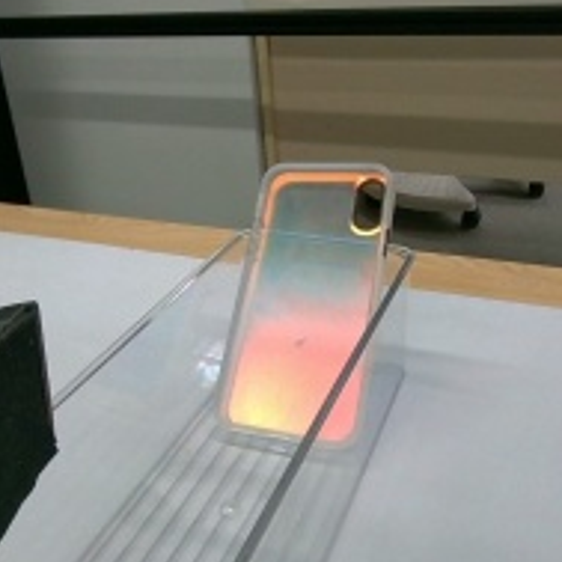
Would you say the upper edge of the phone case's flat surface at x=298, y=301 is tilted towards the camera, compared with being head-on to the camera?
no
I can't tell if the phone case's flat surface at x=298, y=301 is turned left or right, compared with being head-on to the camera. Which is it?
left
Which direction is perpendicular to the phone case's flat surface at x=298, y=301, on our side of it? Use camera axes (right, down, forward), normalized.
[-0.30, -0.34, -0.89]
